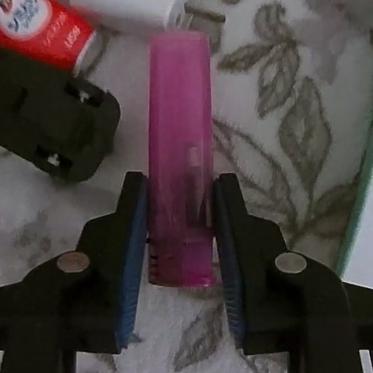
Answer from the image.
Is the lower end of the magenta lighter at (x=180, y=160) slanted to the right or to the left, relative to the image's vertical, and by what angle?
Right by 2°
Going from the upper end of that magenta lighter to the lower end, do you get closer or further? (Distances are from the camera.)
Closer
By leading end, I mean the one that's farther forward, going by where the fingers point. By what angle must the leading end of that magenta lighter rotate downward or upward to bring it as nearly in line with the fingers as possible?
Turn it down by 51°
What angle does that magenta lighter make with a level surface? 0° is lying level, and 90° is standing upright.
6°
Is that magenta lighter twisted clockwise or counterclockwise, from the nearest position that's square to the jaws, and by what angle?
CCW by 3°
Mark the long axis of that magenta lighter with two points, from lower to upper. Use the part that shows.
(x=185, y=287) and (x=175, y=32)
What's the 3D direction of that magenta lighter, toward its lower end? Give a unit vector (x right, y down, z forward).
x=0.04, y=0.99, z=-0.16
